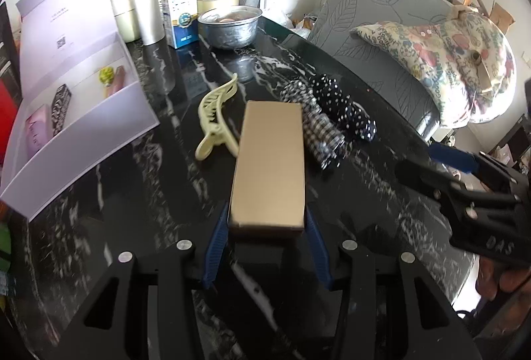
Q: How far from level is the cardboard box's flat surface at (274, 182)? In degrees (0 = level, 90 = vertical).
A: 3°
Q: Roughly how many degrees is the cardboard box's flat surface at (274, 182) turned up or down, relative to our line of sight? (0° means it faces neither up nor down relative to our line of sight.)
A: Up by 27°
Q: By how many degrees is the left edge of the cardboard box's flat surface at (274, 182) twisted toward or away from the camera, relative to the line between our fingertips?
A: 0°
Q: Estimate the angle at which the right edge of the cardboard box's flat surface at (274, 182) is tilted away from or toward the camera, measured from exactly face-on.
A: Away by 4°
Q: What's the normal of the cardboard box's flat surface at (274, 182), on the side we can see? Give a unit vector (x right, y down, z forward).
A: [0.02, -0.46, -0.89]
